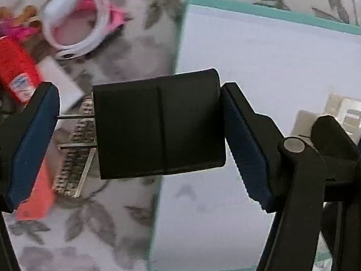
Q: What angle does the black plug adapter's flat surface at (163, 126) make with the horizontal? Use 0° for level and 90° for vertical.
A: 11°
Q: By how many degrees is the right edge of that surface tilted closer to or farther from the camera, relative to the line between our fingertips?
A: Farther by 1°
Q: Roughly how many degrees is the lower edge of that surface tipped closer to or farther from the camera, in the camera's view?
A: Farther by 9°
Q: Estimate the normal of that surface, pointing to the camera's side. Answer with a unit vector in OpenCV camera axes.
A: [0.19, 0.18, -0.97]
